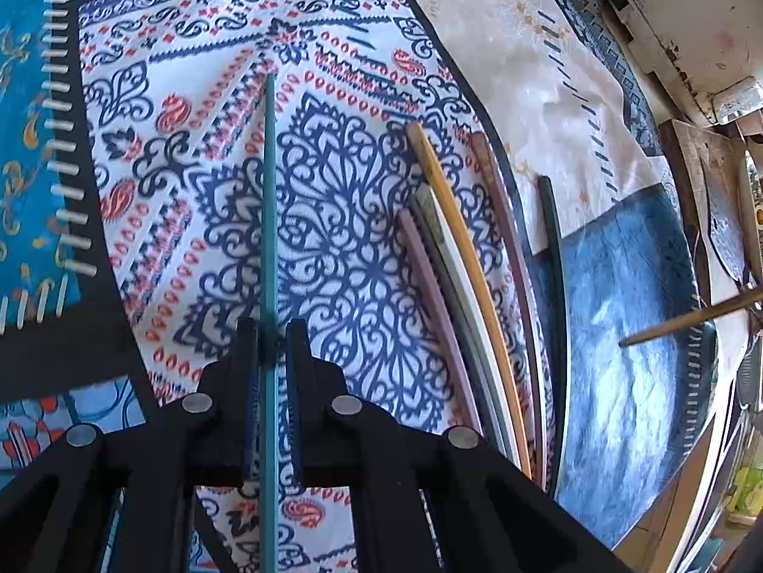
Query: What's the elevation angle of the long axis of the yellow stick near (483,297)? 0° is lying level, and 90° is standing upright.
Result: 2 degrees
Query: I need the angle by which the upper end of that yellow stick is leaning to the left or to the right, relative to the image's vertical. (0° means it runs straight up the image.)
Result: 18 degrees to the left
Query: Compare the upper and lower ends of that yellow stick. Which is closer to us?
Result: the upper end
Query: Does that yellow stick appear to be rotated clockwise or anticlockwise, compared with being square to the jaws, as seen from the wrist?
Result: anticlockwise
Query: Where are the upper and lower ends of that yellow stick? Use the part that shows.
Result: (409,123) and (527,479)
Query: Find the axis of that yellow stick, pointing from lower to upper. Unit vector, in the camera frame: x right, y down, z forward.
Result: x=-0.38, y=-0.91, z=-0.15
